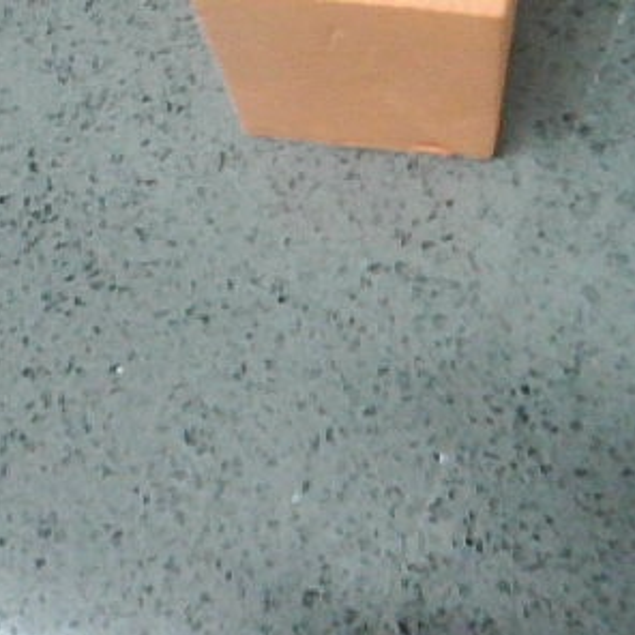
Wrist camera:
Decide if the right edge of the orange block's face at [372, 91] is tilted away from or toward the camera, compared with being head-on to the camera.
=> toward the camera
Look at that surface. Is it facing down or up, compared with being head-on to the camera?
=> down
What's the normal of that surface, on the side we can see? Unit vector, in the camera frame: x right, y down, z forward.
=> [-0.16, 0.95, -0.27]
